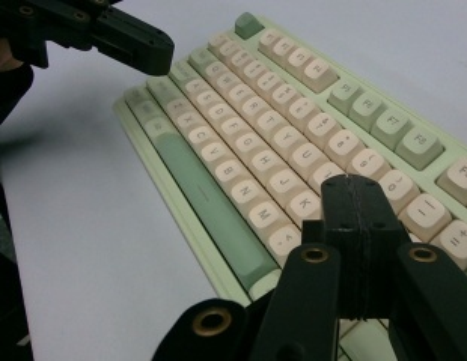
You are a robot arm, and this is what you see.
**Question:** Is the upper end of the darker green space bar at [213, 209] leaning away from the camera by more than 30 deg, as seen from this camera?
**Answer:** Yep.

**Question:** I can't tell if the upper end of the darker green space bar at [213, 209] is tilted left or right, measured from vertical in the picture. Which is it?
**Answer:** Left.

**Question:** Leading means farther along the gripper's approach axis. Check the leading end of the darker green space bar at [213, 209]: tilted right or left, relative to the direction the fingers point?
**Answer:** Left.

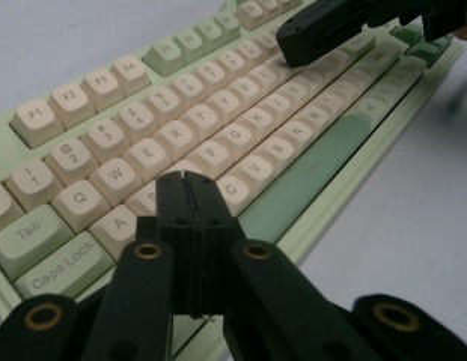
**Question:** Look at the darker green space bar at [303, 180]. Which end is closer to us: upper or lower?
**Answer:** Lower.

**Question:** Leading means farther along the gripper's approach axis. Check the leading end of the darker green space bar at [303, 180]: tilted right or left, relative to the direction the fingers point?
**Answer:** Right.

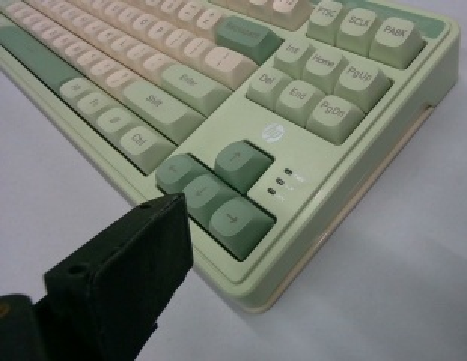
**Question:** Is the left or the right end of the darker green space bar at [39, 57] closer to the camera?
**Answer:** Right.

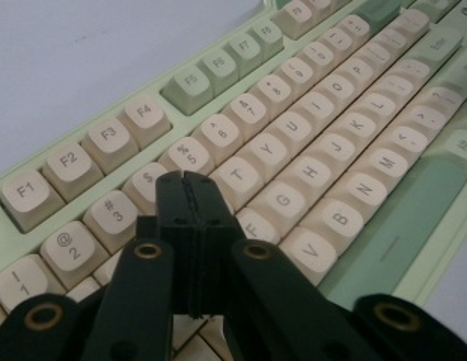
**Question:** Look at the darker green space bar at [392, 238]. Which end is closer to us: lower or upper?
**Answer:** Lower.

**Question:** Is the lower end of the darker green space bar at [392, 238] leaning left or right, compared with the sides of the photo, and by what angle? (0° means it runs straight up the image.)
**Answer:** 40 deg left.

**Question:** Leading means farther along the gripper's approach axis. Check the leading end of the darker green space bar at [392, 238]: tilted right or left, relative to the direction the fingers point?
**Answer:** Right.

